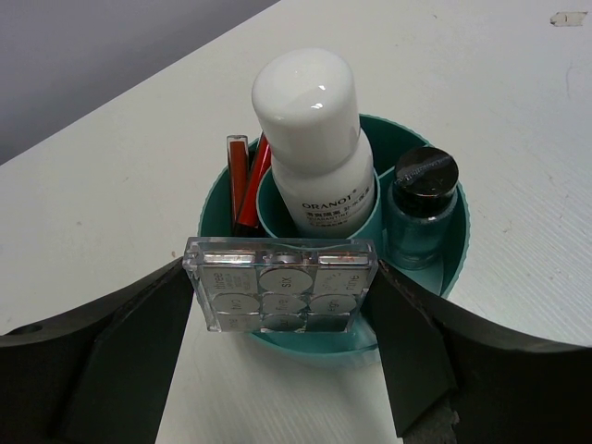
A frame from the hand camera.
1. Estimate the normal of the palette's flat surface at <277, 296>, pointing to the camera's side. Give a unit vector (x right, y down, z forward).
[0.01, 0.75, -0.66]
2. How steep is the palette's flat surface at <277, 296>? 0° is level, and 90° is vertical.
78 degrees
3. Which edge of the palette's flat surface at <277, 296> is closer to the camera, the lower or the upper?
upper
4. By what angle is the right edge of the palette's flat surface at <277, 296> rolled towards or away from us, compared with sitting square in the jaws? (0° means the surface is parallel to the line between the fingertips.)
1 degree away
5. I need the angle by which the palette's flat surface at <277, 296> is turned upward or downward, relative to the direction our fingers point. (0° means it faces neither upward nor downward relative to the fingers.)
1 degree up
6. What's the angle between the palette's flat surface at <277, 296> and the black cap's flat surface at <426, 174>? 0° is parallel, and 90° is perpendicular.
74 degrees
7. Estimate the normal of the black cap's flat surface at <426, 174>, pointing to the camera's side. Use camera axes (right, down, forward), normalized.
[-0.23, -0.40, -0.89]
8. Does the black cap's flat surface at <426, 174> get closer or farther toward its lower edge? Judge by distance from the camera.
closer
